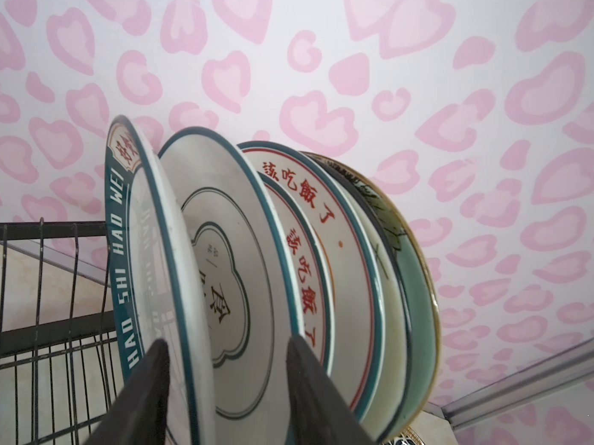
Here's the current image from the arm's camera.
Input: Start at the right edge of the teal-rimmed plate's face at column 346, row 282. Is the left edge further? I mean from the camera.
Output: Yep
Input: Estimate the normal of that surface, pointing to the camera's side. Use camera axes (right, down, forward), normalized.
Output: [-0.60, 0.00, -0.80]
